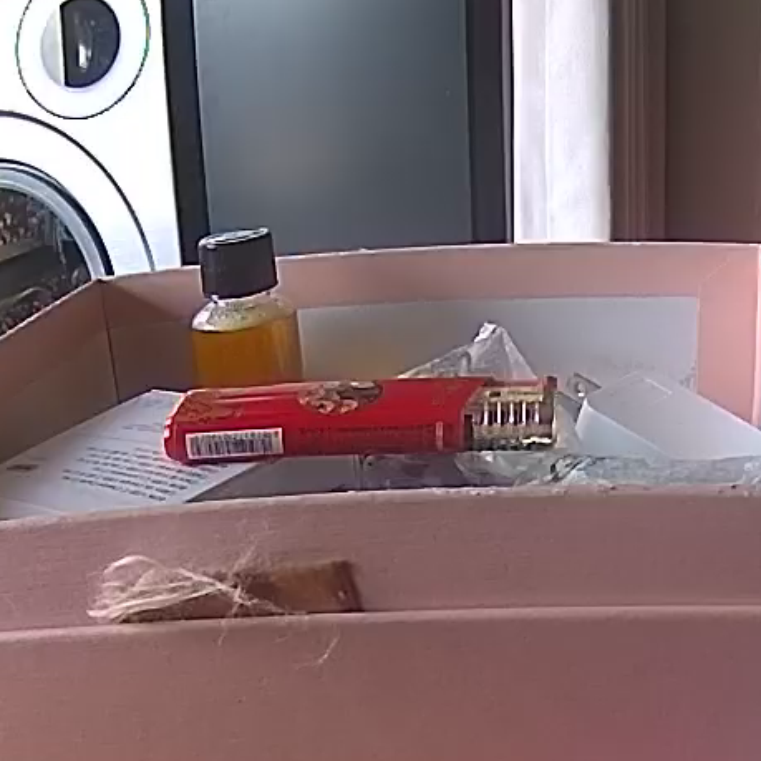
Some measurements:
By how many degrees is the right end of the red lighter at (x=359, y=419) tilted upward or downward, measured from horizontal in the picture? Upward by 3 degrees
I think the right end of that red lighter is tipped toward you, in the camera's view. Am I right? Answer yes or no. Yes
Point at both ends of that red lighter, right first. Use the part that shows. (x=557, y=414) and (x=162, y=432)
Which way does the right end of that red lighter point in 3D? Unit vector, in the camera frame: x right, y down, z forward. [0.99, -0.03, -0.13]
